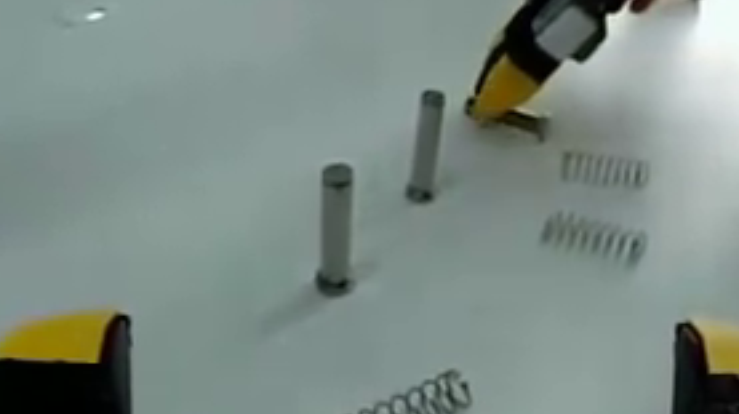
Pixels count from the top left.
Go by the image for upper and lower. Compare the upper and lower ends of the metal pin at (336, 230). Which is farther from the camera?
Lower
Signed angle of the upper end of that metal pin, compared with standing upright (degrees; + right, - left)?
1
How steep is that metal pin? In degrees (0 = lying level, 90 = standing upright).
88°
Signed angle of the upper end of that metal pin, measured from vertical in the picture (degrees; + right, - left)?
2
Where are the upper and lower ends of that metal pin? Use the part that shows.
(338, 164) and (334, 295)
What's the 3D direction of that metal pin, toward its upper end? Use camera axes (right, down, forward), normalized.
x=0.06, y=-0.77, z=-0.63
